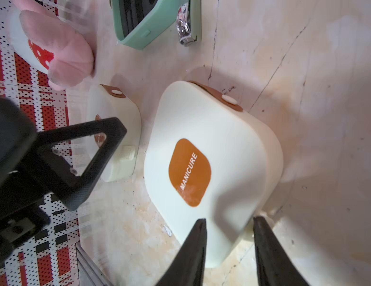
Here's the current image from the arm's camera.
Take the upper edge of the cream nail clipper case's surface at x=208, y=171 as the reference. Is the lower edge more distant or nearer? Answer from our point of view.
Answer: more distant
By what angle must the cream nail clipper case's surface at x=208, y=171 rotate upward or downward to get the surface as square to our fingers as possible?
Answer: turn it 21 degrees downward
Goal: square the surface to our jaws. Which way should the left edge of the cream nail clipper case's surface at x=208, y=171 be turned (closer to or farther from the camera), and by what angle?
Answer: turn it 33 degrees closer to the camera
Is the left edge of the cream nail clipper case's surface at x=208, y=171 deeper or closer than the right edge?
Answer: deeper
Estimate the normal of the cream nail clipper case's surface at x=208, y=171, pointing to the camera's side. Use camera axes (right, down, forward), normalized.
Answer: [-0.74, 0.08, -0.67]
